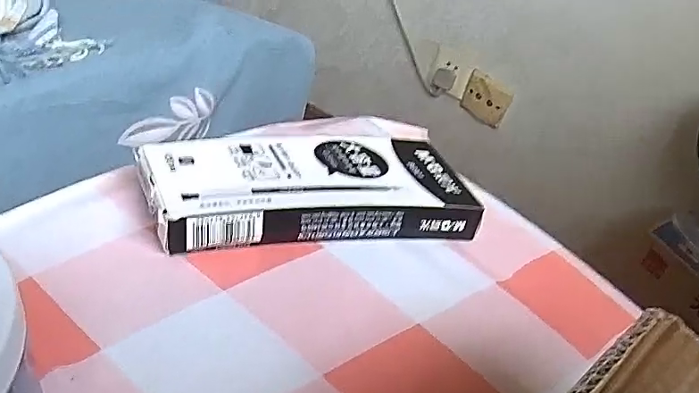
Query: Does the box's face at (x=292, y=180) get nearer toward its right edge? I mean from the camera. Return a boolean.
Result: False
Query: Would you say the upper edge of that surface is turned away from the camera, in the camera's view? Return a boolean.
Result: True
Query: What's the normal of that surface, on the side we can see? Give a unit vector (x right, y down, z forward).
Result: [0.22, -0.81, -0.54]
